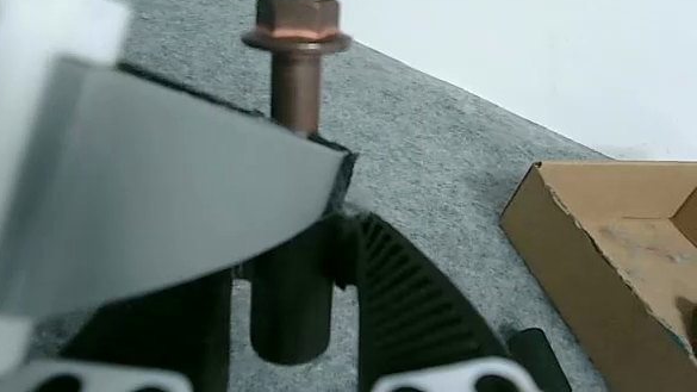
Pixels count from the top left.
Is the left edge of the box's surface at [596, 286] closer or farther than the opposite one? farther
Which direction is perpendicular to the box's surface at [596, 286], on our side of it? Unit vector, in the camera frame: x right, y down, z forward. x=-0.91, y=0.07, z=-0.40
